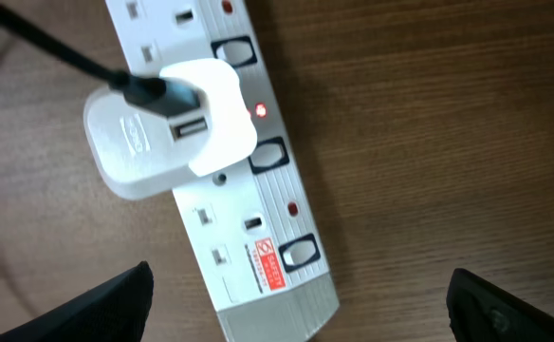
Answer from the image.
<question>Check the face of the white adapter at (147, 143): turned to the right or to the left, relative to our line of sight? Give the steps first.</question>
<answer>Normal (right, down, forward): [-0.08, 0.13, -0.99]
Result: to the left</answer>
